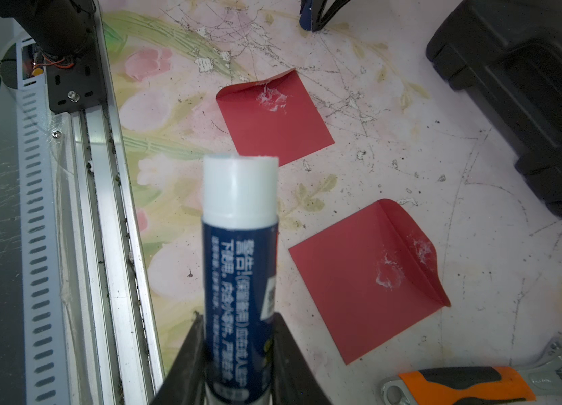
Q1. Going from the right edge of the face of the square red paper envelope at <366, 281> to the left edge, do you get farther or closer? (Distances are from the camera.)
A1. Closer

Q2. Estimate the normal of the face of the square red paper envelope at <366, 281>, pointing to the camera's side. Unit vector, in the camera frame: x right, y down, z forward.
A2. x=0.13, y=-0.25, z=-0.96

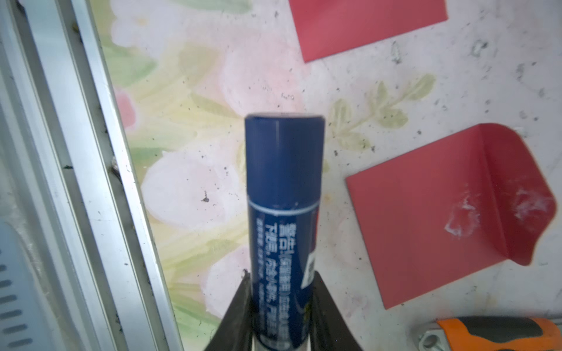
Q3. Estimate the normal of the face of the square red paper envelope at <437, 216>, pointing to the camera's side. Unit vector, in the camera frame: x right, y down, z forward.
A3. x=0.05, y=0.12, z=-0.99

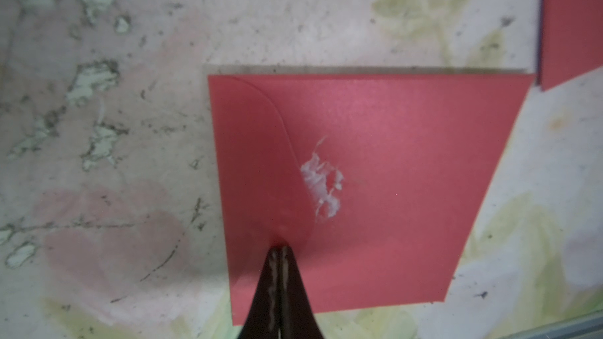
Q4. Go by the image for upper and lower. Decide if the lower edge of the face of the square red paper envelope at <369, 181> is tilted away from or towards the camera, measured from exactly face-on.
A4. Away

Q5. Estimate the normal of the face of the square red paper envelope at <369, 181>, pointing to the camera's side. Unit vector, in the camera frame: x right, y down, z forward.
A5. x=0.17, y=0.48, z=-0.86

